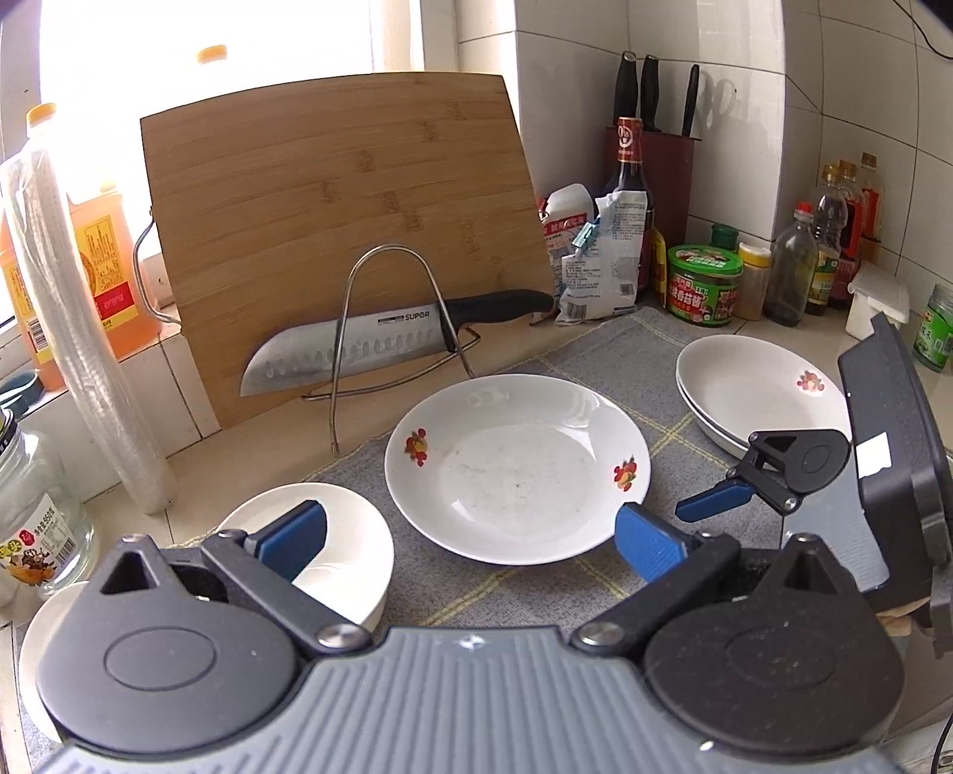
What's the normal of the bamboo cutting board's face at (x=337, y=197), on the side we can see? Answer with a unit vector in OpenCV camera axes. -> [0.59, 0.13, -0.80]
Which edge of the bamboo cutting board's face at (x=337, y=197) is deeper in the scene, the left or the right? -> Right.
